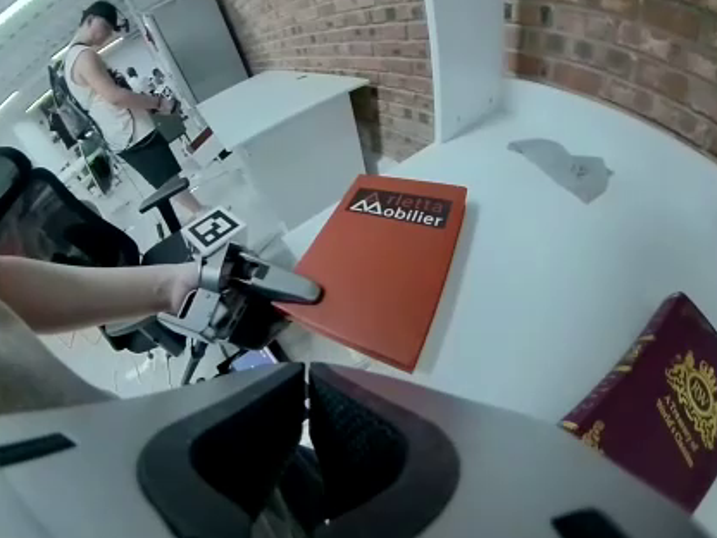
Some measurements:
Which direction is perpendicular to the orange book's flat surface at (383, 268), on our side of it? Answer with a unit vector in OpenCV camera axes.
x=-0.15, y=-0.54, z=-0.82
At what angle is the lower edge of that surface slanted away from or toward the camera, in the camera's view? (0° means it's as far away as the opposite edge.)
33 degrees toward
